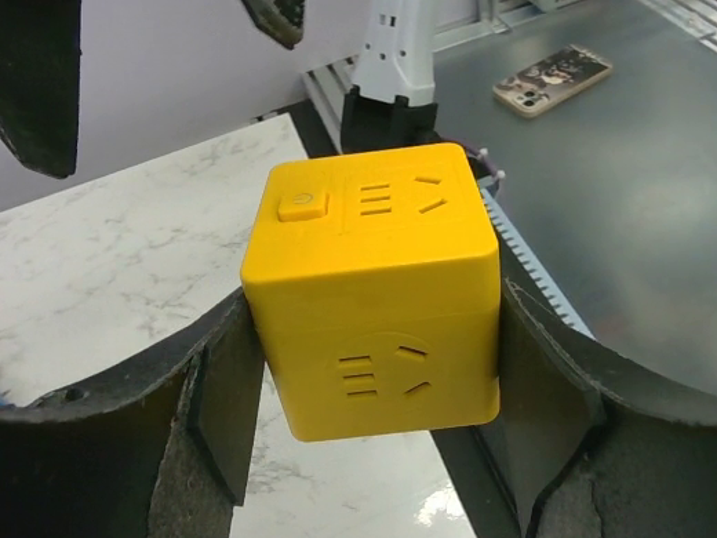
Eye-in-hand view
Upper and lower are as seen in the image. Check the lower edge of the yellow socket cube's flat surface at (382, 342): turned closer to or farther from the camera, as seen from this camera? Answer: Farther
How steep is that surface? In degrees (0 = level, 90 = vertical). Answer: 71°
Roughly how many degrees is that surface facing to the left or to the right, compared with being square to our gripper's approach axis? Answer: 2° right
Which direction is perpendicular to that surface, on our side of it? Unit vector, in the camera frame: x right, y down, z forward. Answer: (-0.01, 0.58, -0.82)
